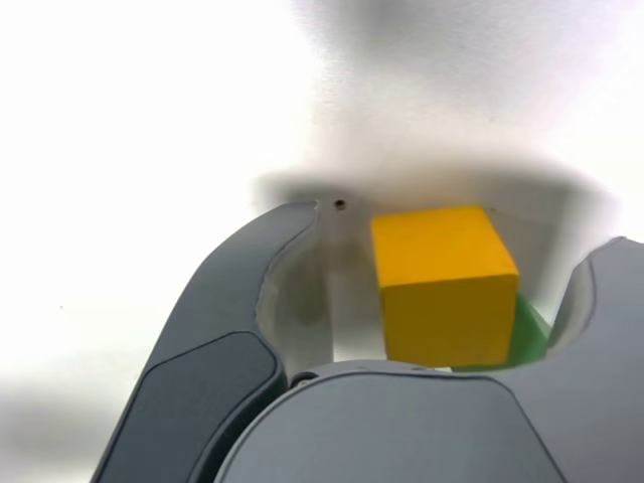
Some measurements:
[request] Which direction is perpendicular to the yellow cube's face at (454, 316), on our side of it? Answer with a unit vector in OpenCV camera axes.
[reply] (-0.07, 0.44, -0.90)
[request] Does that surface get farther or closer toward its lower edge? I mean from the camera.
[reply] farther
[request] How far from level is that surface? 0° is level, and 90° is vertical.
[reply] 9 degrees
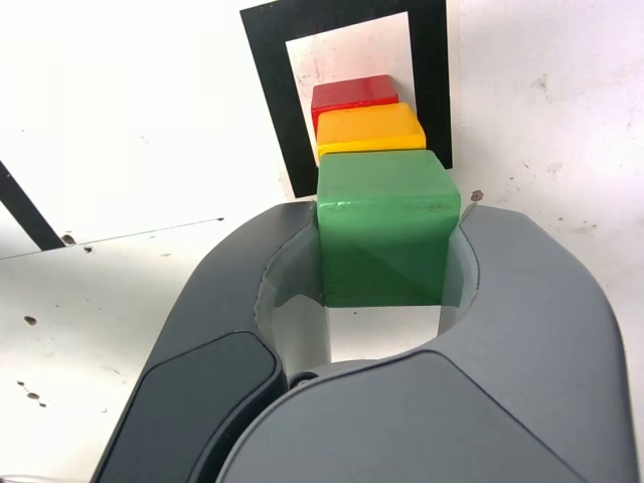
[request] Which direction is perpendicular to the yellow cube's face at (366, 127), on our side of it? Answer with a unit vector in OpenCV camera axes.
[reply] (-0.12, -0.81, -0.58)
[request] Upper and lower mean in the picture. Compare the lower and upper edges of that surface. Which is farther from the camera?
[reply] upper
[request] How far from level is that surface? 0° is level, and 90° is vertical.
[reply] 90 degrees
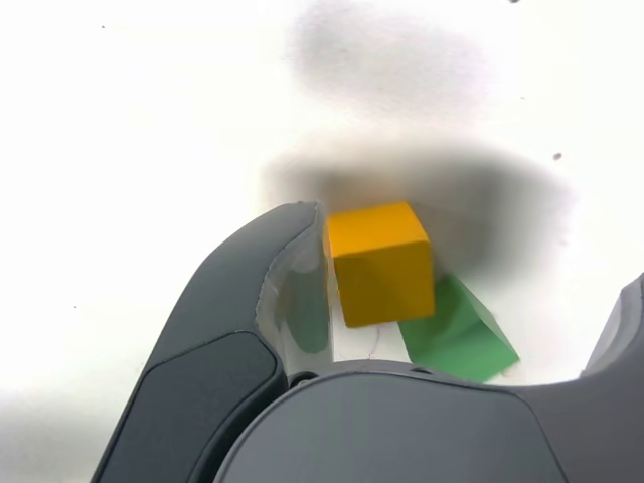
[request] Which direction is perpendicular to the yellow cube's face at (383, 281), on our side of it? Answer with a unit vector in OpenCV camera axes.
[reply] (0.06, 0.45, -0.89)
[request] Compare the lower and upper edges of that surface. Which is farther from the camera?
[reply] lower
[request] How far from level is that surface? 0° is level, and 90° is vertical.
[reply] 2 degrees
